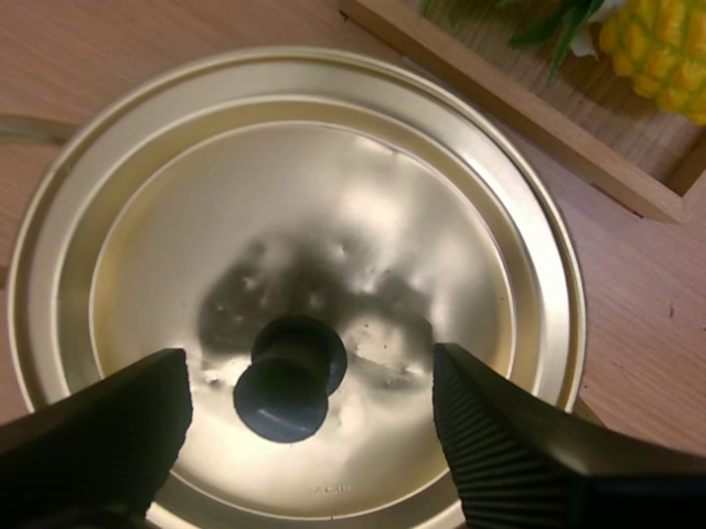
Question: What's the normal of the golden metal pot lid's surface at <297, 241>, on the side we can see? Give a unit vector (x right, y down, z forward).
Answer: x=-0.03, y=0.24, z=-0.97

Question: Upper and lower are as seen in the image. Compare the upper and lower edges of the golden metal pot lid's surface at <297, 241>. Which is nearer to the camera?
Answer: the upper edge

